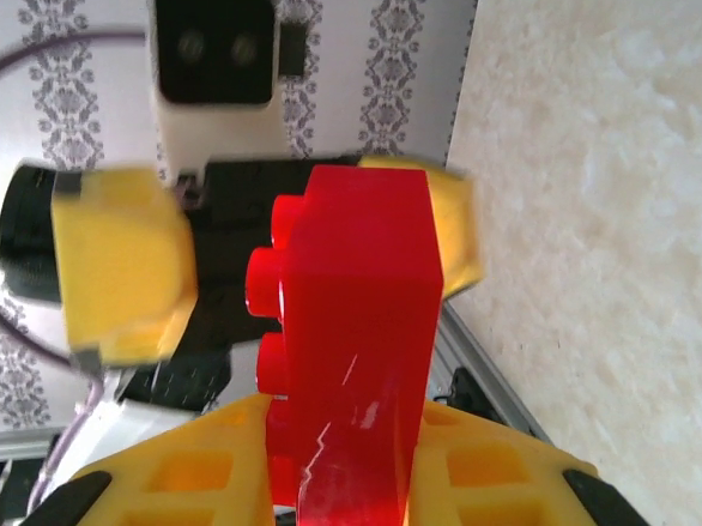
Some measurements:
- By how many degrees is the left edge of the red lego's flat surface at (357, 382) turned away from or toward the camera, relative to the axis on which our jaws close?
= 5° away
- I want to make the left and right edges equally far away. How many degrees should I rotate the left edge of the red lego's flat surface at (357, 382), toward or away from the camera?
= turn it 4° toward the camera
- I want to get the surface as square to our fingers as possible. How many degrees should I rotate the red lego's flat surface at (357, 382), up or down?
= turn it 3° up
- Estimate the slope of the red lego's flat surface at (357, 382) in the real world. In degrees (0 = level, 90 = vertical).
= 73°
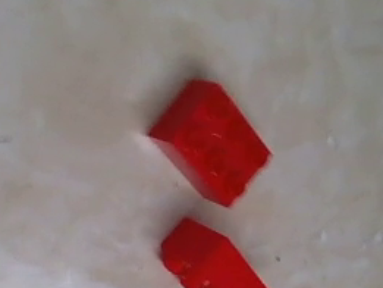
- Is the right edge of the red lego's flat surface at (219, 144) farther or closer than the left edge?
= farther
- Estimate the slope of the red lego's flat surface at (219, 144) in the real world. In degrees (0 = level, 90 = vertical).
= 2°
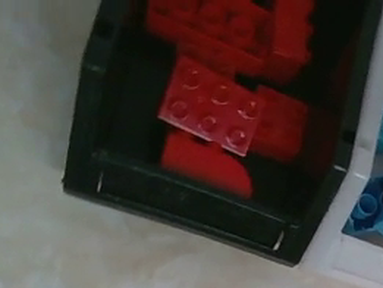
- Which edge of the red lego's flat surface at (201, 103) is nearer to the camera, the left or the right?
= left
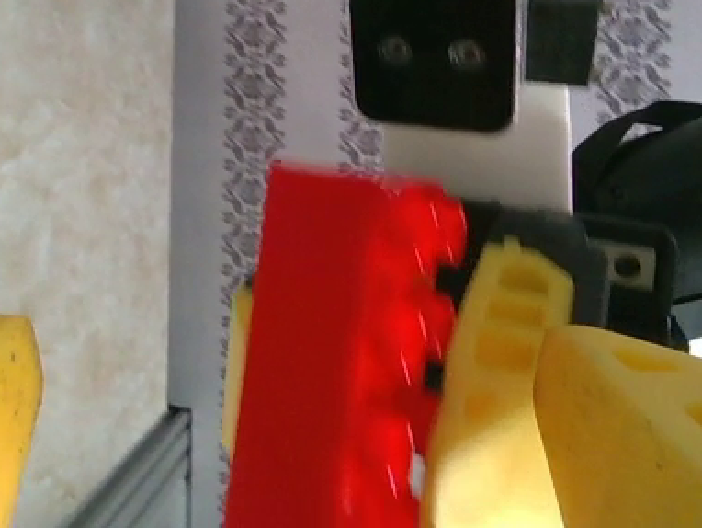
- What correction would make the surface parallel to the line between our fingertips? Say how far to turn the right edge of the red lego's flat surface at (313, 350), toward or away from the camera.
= turn it 24° away from the camera
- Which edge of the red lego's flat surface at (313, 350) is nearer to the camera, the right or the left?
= right
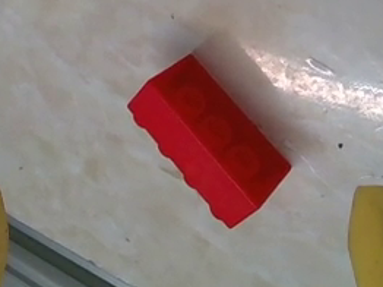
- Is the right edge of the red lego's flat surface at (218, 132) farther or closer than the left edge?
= farther
